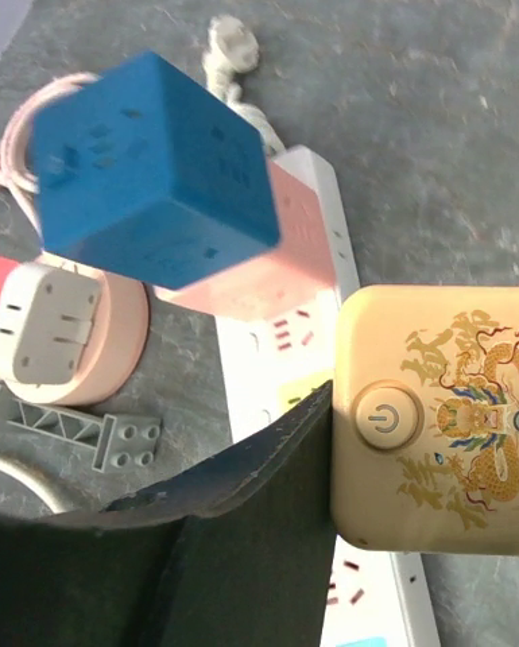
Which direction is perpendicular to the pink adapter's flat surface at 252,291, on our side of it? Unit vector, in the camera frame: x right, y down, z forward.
[0.17, 0.92, -0.36]

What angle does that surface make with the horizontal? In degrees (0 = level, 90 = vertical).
90°

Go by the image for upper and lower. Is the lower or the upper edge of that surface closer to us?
the upper edge

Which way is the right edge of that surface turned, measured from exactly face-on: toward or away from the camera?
away from the camera

